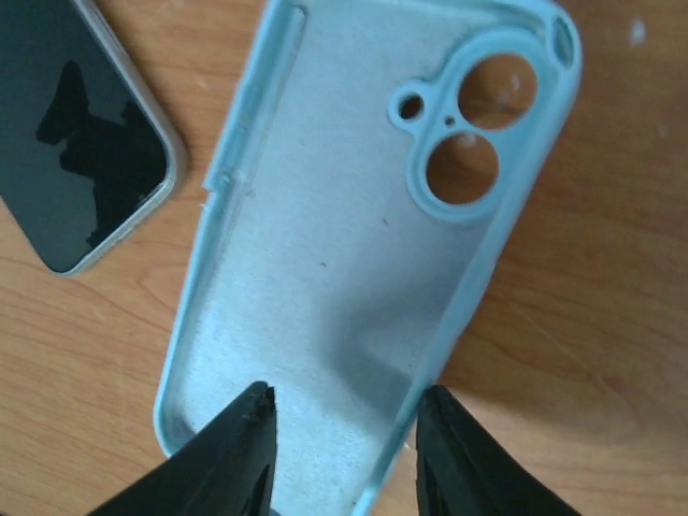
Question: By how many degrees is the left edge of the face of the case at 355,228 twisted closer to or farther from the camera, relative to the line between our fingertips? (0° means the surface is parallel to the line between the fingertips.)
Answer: farther by 16°

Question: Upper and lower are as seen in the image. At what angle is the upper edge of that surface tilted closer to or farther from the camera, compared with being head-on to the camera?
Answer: closer by 5°

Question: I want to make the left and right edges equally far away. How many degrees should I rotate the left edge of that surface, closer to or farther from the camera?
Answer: turn it closer to the camera by 16°

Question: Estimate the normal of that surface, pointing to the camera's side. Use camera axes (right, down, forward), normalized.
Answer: x=-0.29, y=0.16, z=-0.94

